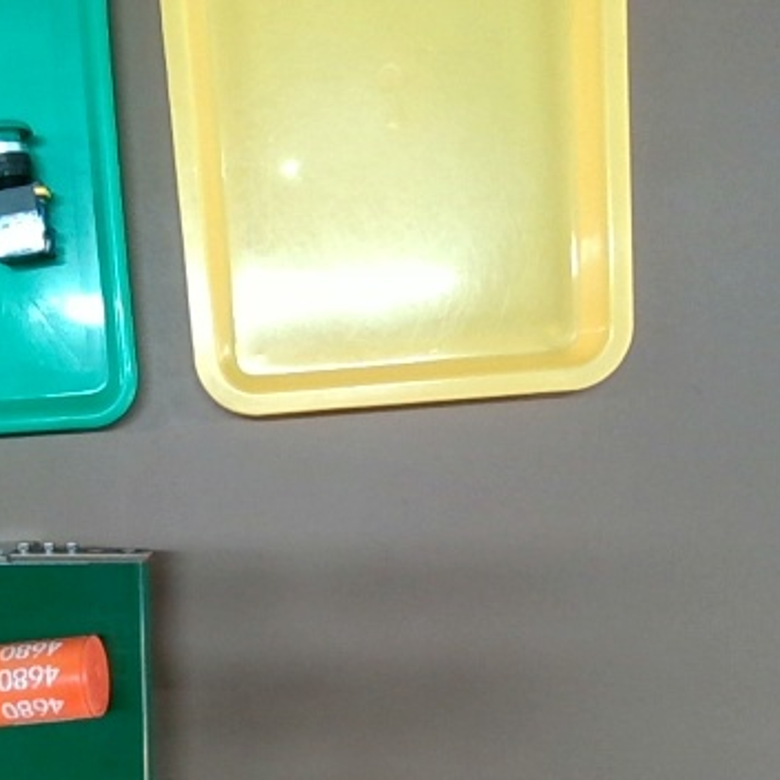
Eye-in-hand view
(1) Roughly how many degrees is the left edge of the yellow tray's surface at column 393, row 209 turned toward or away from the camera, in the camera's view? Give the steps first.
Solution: Normal (right, down, forward): (0.11, -0.01, -0.99)
Result: Toward the camera by 6 degrees.
